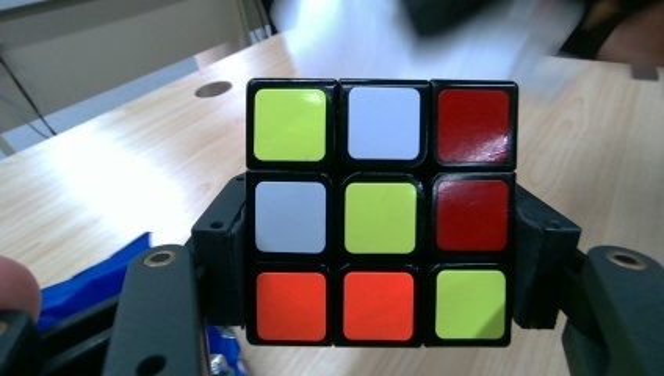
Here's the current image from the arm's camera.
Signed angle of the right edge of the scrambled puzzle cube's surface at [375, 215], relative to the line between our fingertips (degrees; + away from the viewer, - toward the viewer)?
-2

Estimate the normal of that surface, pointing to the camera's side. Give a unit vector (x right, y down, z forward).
(-0.03, 0.05, -1.00)

